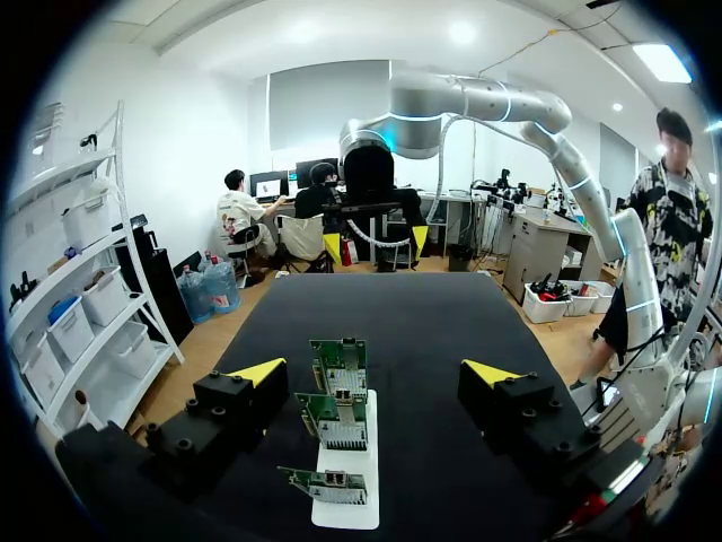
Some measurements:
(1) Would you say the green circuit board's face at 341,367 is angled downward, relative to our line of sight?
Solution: Yes.
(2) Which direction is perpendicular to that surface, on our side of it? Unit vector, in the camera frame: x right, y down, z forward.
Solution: [-0.03, 0.41, -0.91]
